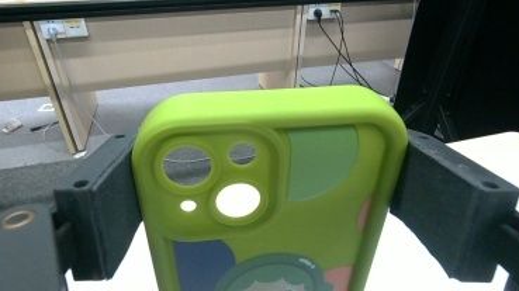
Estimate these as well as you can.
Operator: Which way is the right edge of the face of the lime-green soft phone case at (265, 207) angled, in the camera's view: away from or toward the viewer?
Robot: away
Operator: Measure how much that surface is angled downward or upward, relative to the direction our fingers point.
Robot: 5° down
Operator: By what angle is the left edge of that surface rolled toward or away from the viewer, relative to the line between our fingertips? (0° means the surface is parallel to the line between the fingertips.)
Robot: 5° toward
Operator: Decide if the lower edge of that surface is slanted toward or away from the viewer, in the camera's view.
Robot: away
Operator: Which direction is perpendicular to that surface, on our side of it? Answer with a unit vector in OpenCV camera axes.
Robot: x=0.14, y=0.45, z=-0.88
